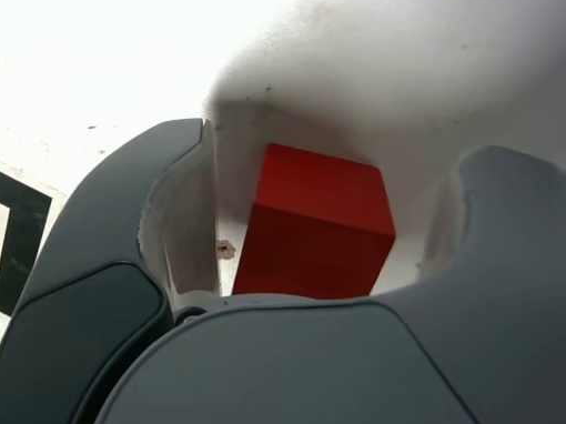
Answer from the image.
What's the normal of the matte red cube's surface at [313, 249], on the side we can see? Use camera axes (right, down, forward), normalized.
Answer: [-0.05, 0.51, -0.86]
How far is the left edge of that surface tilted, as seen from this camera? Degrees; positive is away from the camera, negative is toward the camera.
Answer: 0
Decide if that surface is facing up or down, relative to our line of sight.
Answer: down
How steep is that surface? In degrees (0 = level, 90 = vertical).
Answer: 4 degrees
